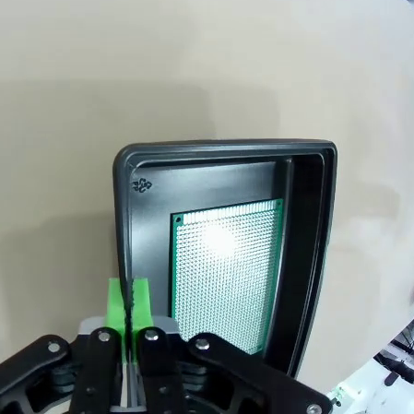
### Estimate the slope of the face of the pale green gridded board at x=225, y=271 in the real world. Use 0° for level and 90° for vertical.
3°

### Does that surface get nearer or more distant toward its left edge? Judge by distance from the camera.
Nearer

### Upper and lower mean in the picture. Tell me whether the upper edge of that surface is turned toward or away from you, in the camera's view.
Toward

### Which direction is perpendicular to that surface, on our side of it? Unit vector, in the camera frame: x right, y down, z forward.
[0.49, 0.22, -0.84]

